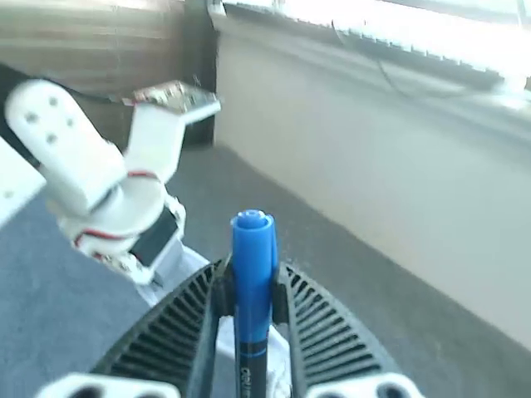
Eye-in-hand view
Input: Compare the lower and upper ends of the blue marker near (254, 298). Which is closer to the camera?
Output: The upper end.
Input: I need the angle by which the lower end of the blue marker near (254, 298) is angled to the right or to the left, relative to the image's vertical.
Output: 1 deg to the left.
